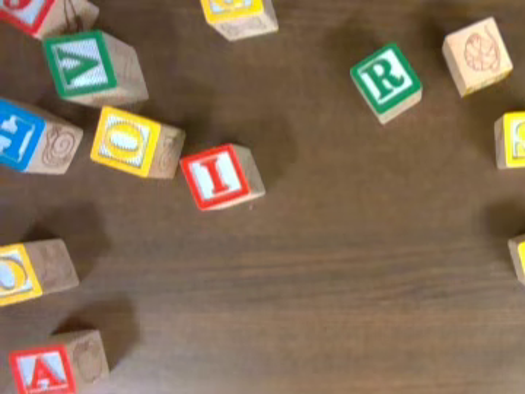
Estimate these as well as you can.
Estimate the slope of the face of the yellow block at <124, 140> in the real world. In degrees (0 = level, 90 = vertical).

1 degree

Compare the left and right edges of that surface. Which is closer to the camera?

The right edge

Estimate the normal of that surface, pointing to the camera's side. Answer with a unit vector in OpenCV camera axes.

(-0.28, 0.03, -0.96)

